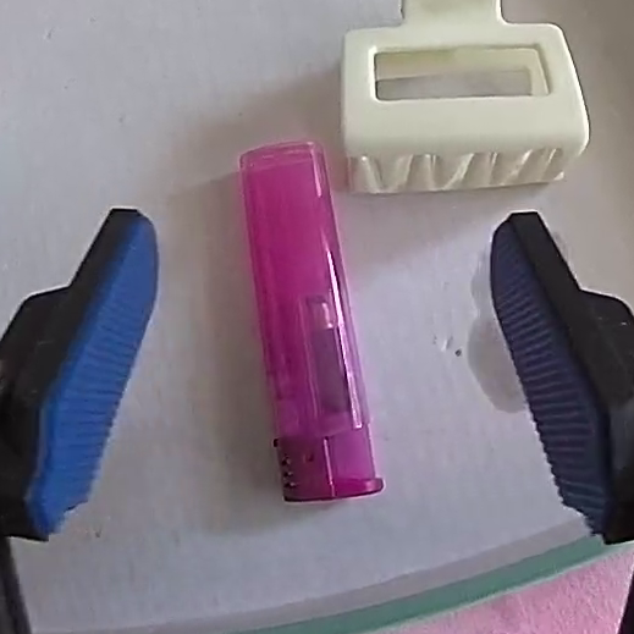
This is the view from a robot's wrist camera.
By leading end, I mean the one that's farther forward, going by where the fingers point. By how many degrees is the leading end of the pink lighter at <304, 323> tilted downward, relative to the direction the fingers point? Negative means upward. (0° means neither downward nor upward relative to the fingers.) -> -44
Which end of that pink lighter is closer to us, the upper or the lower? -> The lower end.
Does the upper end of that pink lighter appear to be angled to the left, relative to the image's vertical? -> Yes.
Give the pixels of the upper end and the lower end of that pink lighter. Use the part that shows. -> <280, 143> and <331, 501>
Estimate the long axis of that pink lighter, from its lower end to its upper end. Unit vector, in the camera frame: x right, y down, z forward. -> (-0.14, -0.98, 0.16)
